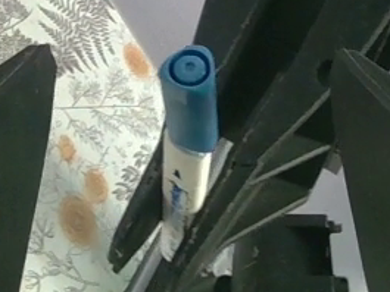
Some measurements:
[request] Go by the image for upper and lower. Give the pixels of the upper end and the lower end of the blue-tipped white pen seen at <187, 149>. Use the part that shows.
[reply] <198, 46> and <174, 261>
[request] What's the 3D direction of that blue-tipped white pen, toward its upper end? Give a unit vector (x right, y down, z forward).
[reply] [0.07, -0.51, -0.85]
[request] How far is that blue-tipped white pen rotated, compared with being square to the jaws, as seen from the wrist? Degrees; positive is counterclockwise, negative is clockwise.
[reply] -4
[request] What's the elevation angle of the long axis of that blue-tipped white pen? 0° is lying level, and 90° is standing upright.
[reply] 39°
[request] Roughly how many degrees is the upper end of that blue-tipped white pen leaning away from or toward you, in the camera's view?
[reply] 62° toward
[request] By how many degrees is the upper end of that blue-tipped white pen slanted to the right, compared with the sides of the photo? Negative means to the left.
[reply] 7
